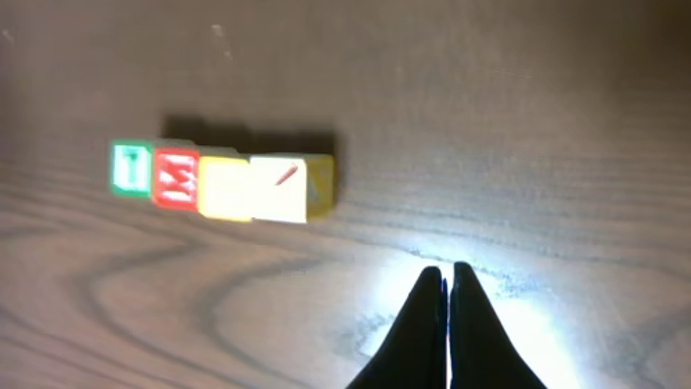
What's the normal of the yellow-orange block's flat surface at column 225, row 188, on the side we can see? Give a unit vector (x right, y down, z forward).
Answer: x=-0.42, y=0.12, z=-0.90
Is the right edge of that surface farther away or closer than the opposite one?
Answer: closer
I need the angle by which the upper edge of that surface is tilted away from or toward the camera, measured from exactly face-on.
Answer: 7 degrees toward
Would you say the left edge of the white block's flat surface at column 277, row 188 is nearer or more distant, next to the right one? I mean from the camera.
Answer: more distant
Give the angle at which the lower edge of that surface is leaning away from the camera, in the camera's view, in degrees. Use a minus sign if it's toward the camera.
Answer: 7
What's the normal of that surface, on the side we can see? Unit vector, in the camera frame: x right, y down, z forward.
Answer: x=-0.41, y=0.12, z=-0.90
